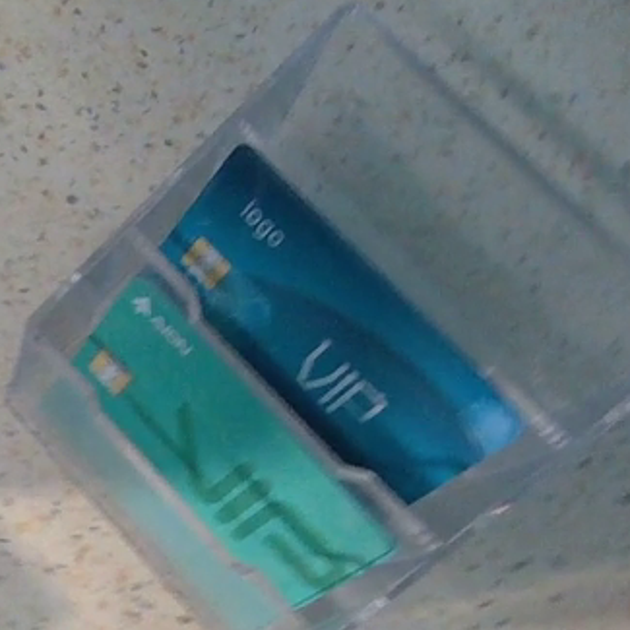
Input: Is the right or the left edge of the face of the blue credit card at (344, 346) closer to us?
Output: the right edge
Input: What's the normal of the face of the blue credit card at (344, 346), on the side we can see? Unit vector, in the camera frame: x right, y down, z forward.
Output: (-0.32, 0.25, -0.91)
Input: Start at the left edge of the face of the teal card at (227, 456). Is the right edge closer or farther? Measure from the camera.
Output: closer
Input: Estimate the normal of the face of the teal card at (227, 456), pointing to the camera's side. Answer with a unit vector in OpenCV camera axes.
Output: (-0.33, 0.27, -0.91)
